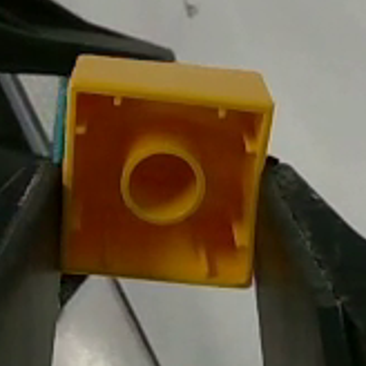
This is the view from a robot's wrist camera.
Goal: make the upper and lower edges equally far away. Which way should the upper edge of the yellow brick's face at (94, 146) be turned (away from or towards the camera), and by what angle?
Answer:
Turn it 19 degrees away from the camera.
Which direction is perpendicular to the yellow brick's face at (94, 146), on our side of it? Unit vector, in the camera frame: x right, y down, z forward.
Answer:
(0.07, 0.37, -0.93)
